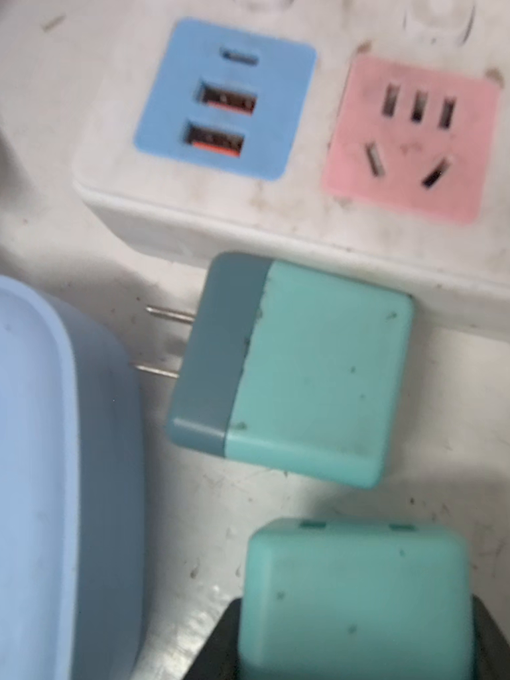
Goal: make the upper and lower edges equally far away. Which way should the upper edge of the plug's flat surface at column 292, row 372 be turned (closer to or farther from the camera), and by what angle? Turn it 12° closer to the camera.
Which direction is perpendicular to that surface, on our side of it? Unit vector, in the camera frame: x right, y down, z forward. [-0.19, -0.27, -0.94]
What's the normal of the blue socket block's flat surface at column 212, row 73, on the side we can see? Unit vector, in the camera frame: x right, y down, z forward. [-0.22, -0.25, -0.94]
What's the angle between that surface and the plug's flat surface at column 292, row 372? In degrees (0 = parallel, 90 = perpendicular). 2°.
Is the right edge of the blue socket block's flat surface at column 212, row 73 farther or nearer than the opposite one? Nearer.
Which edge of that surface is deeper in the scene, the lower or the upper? Upper.
